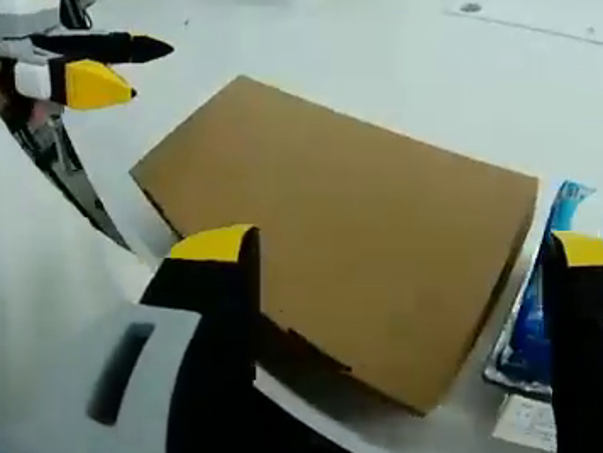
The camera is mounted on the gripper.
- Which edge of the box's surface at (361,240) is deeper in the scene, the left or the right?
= The left edge.
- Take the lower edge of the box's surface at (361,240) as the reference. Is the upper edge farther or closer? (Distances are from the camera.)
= Farther.
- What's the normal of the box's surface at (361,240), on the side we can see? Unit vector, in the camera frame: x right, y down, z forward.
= [-0.29, -0.50, -0.82]
